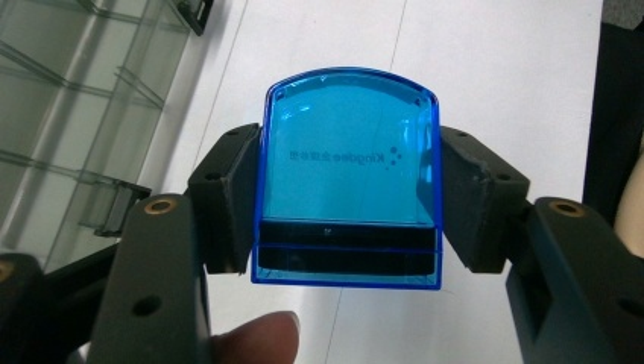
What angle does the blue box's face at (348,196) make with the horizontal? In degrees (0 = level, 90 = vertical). 6 degrees
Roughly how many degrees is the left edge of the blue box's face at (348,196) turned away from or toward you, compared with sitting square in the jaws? 2 degrees toward
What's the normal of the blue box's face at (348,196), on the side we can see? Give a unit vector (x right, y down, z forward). (0.04, -0.12, -0.99)
